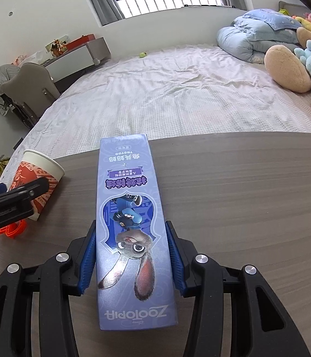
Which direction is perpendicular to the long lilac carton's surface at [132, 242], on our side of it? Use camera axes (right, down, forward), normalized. (0.03, -0.60, -0.80)
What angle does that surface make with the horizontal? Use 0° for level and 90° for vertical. 13 deg
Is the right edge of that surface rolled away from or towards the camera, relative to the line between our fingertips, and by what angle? towards the camera by 5 deg
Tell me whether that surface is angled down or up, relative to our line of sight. up
